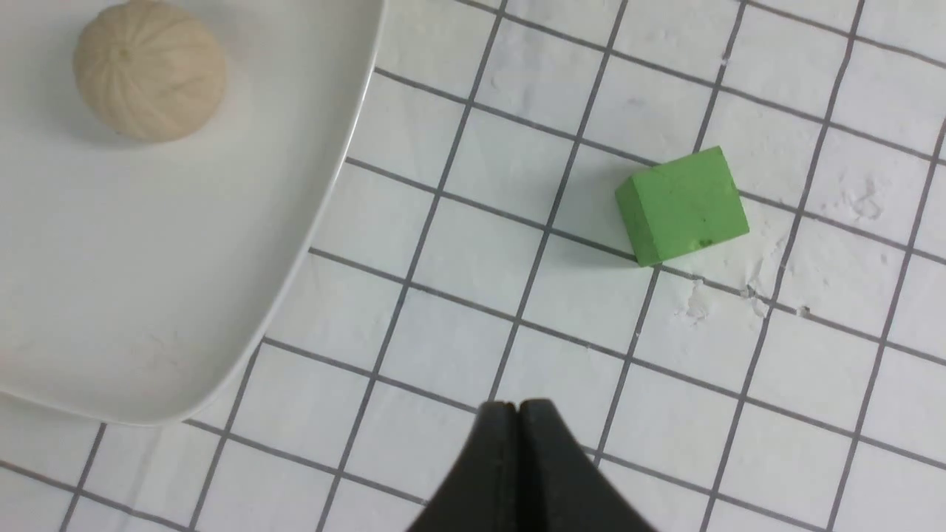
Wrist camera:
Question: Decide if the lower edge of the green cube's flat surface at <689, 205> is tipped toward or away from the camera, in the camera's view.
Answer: toward

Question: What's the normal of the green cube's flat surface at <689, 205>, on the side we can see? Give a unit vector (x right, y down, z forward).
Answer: x=-0.03, y=-0.09, z=-1.00

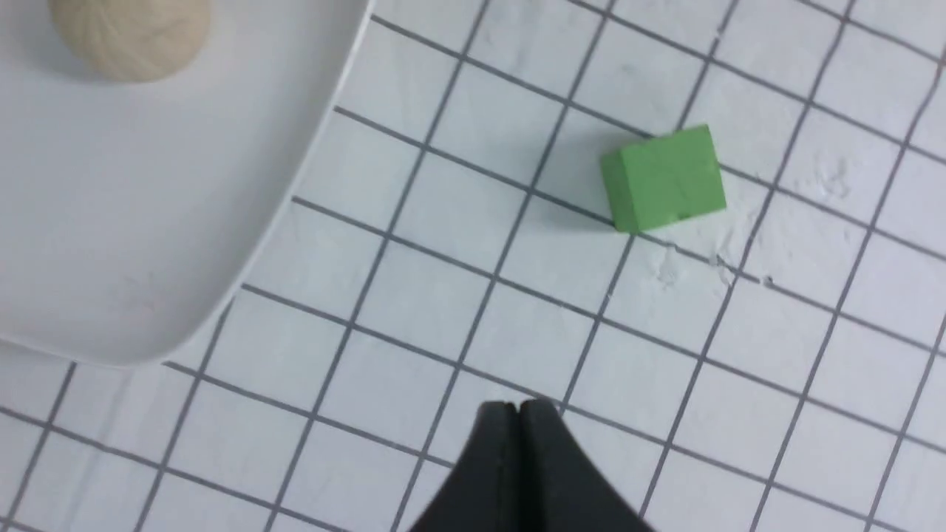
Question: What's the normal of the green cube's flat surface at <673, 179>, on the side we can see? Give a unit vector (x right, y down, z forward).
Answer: x=0.04, y=0.01, z=-1.00

